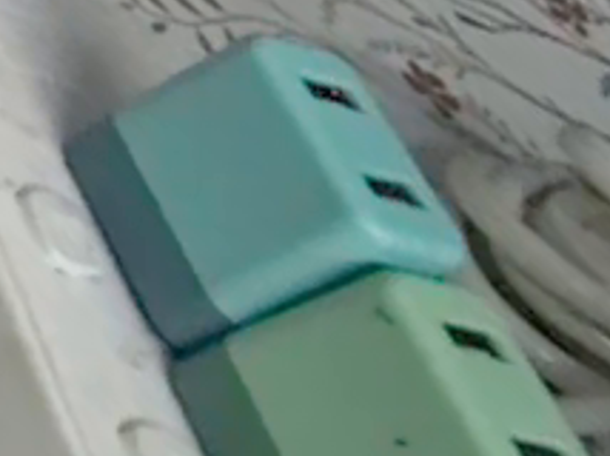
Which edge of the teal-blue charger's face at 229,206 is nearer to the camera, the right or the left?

right

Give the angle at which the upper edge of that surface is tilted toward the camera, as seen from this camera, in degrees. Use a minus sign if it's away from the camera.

-5

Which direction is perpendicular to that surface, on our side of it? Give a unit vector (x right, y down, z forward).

(-0.56, -0.06, -0.83)

